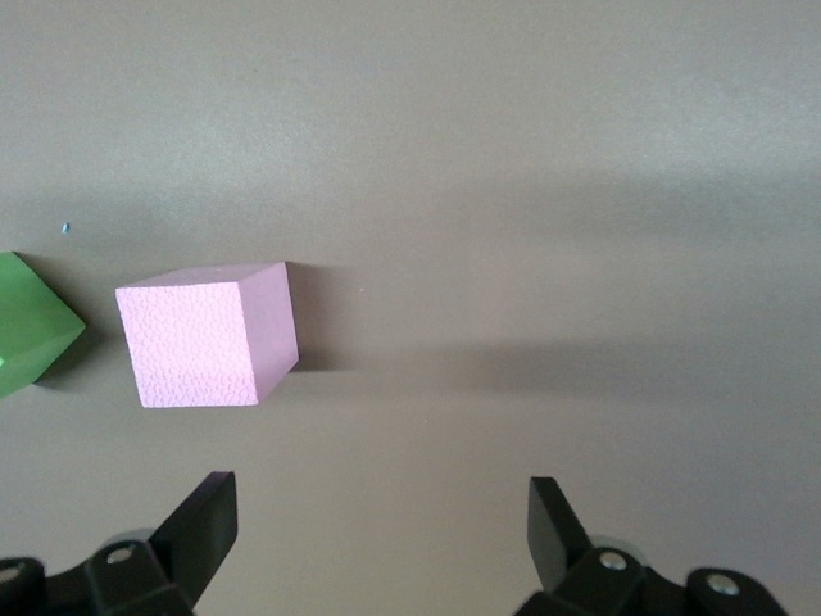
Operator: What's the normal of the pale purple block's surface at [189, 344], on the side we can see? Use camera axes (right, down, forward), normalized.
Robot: x=-0.10, y=0.24, z=-0.97
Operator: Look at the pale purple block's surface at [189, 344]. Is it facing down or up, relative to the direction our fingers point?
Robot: down
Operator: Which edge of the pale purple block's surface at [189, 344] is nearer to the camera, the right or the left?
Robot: right
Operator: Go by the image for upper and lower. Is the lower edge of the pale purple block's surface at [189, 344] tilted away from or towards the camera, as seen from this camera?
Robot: away
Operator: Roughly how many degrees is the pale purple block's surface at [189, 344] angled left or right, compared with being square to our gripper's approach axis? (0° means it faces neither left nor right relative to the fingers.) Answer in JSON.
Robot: {"direction": "left", "degrees": 5}
